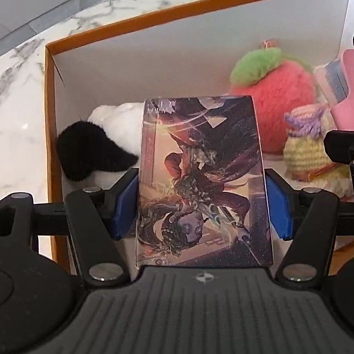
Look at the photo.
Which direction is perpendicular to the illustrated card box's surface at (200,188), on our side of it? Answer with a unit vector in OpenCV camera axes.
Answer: (-0.05, -0.42, -0.91)
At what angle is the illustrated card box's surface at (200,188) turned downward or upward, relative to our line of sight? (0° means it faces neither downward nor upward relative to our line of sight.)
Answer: upward by 23°
